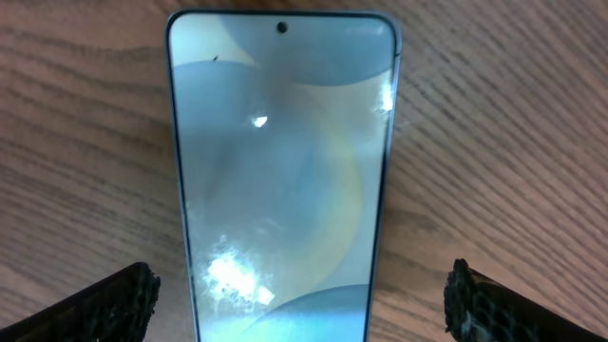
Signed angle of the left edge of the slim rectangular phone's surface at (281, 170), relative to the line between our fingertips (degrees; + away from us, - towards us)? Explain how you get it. Normal (right, down, forward): [0.00, 0.30, -0.95]
Line between the fingertips: [1.00, 0.01, 0.00]
Result: 0
